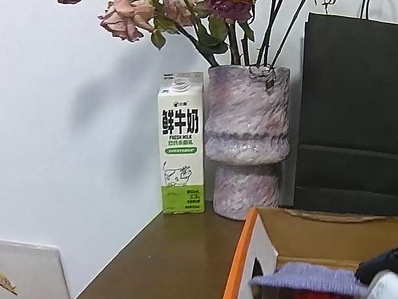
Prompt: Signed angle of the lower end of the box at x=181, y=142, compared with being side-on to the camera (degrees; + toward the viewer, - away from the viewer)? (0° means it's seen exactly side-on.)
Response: -8

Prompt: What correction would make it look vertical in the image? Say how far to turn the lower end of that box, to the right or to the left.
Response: 0 deg

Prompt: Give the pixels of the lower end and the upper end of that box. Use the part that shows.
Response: x=182, y=212 and x=181, y=72

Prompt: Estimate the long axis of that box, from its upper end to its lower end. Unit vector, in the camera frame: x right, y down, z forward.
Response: (0.01, 0.99, 0.16)

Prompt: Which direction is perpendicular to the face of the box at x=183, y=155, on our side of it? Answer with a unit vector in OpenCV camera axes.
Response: (-0.06, 0.17, -0.98)

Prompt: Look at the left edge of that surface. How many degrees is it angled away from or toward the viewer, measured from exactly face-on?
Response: Away by 6 deg

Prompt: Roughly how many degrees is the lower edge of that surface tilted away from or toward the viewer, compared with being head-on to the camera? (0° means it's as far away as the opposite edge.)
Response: Away by 11 deg

